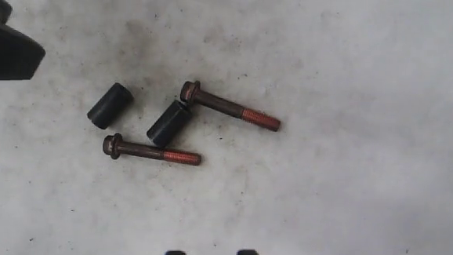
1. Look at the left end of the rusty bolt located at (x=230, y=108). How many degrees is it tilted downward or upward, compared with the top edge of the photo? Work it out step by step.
Ends: left (x=181, y=90); right (x=279, y=126)
Result: up by 20 degrees
